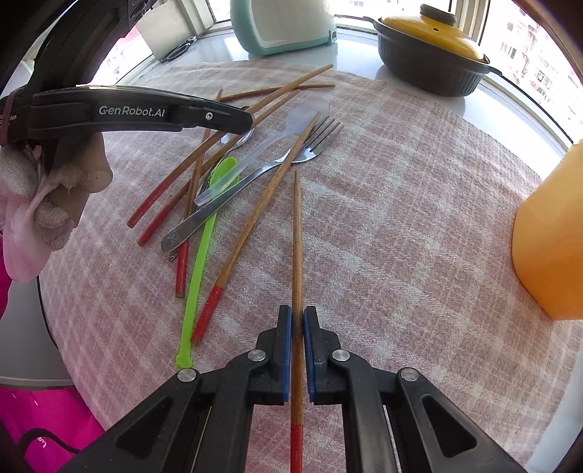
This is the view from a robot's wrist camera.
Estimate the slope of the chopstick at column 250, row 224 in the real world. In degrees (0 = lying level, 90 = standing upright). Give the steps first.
Ends: lower column 193, row 343; upper column 319, row 112
Axis, upper to lower (right, down, forward): (-0.43, 0.87, -0.26)
Up: (-0.15, -0.35, -0.92)
Result: 0 deg
